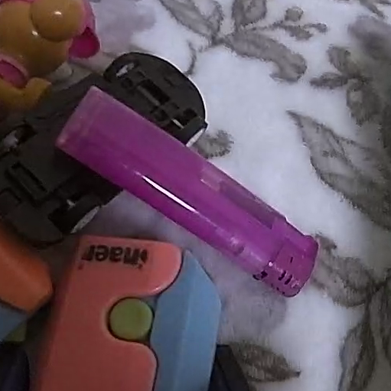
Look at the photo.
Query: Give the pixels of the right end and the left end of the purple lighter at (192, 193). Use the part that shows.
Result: (310, 275) and (70, 116)
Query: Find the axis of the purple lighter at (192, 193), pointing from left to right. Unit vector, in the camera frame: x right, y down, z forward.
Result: x=0.81, y=0.53, z=0.26
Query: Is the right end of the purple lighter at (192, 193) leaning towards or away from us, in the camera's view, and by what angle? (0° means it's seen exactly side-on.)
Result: Away from us by 16°.
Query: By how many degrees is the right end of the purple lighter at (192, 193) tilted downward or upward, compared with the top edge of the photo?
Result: Downward by 34°.
